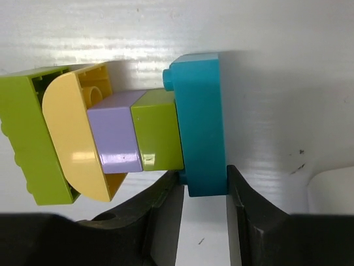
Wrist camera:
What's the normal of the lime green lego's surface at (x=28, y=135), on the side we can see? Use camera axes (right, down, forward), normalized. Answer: [-0.17, 0.35, -0.92]
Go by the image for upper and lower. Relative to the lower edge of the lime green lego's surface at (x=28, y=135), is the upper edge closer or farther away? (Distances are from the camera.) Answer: closer
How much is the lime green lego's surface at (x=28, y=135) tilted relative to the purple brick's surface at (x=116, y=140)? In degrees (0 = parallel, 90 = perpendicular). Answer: 3 degrees
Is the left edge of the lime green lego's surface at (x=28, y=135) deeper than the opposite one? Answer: yes
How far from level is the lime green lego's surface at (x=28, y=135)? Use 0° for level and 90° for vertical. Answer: 2 degrees
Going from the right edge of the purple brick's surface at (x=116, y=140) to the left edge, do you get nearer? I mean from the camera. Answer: no
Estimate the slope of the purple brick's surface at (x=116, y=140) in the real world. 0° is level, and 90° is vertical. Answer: 2 degrees
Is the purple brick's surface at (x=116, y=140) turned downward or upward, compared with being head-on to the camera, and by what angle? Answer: 25 degrees down
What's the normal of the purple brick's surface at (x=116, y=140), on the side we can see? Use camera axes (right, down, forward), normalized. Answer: [-0.12, 0.37, -0.92]
